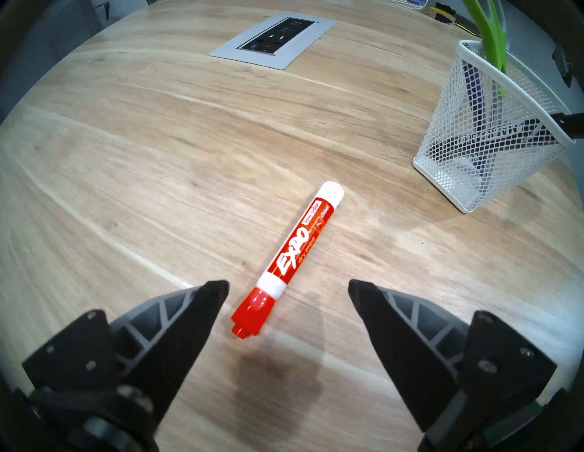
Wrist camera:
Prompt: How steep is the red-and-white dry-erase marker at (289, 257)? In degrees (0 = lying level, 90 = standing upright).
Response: 3°

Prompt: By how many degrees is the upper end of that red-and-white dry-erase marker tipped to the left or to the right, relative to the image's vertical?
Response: 34° right

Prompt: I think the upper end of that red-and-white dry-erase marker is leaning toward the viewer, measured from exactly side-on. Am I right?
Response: no

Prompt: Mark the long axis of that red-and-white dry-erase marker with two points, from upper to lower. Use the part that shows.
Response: (338, 183) and (237, 336)

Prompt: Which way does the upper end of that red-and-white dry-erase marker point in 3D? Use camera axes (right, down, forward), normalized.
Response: x=0.53, y=-0.77, z=0.36

